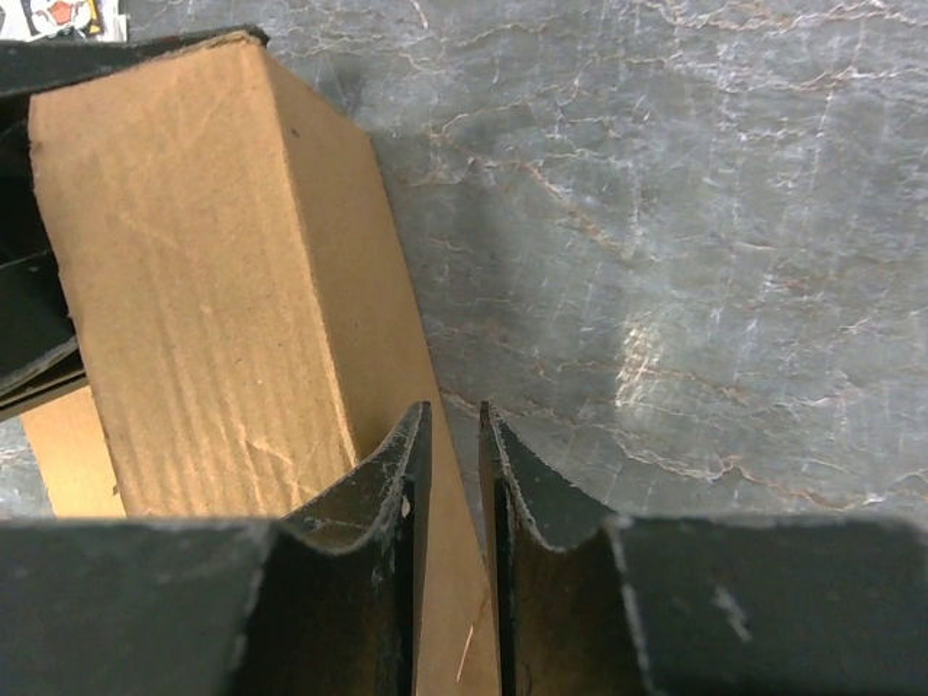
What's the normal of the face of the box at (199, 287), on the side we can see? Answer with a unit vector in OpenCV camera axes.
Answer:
[-0.02, 0.10, -0.99]
